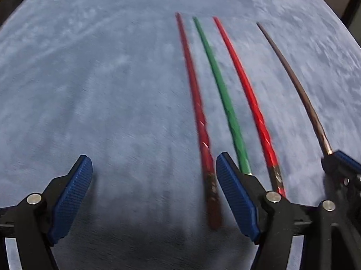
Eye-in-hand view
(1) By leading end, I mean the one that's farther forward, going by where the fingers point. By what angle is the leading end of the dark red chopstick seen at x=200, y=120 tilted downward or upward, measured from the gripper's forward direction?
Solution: 40° up
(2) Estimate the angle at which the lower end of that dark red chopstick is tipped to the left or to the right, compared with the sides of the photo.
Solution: 10° right
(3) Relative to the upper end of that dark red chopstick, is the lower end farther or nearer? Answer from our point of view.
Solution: Nearer
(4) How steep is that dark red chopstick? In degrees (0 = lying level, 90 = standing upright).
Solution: 0°
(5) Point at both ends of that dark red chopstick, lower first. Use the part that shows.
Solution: x=215, y=229 and x=177, y=12
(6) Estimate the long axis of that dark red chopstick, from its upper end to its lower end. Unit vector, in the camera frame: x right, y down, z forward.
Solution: [0.11, 0.90, -0.42]
